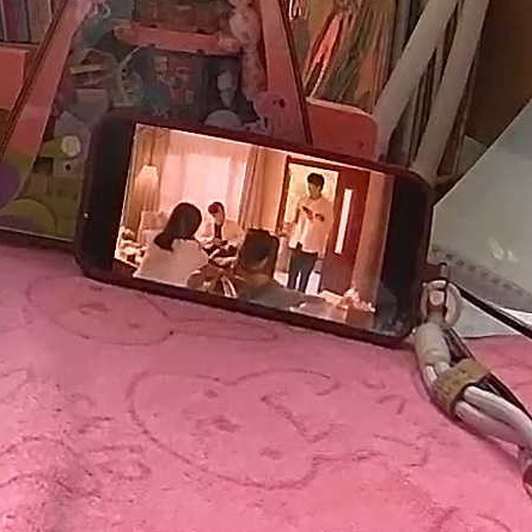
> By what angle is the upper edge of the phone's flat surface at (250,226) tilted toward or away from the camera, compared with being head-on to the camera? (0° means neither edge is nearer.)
7° away from the camera.
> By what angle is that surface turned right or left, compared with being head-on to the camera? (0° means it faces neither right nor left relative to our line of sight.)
2° right.
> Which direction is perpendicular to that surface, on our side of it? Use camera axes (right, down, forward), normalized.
[0.05, -0.08, -1.00]
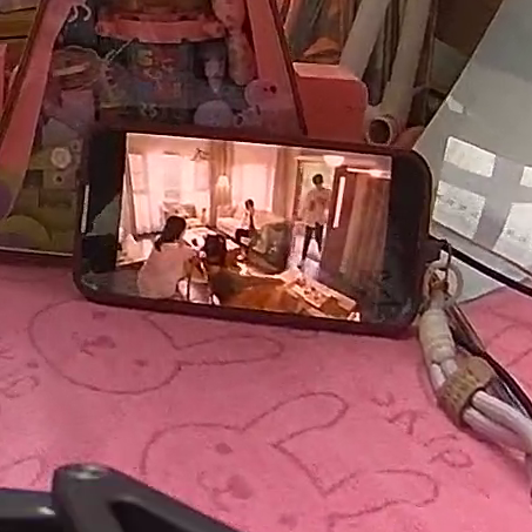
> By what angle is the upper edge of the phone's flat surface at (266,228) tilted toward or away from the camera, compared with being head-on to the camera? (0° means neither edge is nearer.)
1° toward the camera.
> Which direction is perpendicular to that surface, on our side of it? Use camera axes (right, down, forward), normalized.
[0.08, 0.07, -0.99]
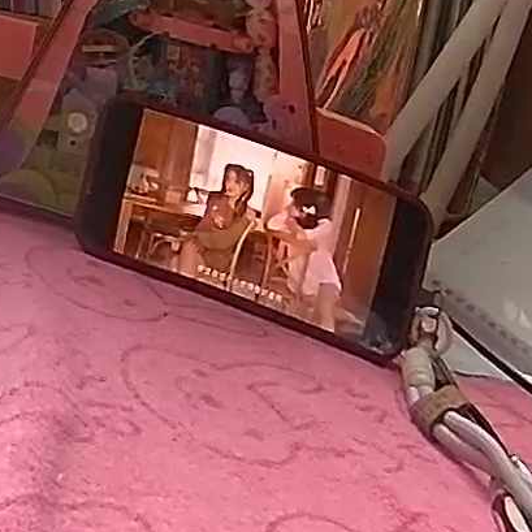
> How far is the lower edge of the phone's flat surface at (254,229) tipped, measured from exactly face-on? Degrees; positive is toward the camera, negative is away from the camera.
8
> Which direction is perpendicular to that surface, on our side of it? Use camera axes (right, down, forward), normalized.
[0.06, -0.10, -0.99]
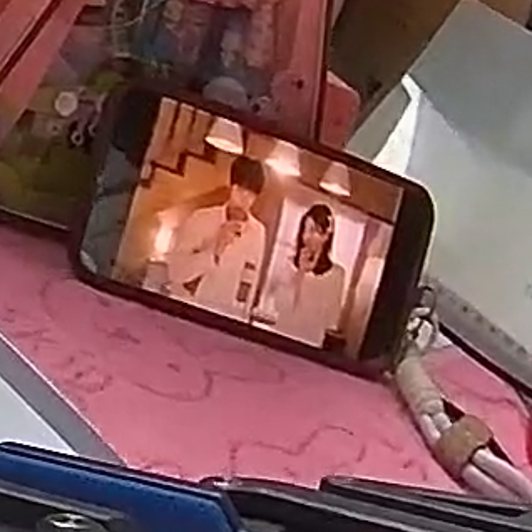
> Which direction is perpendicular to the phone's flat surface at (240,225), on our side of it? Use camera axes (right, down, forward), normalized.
[0.45, 0.10, -0.89]
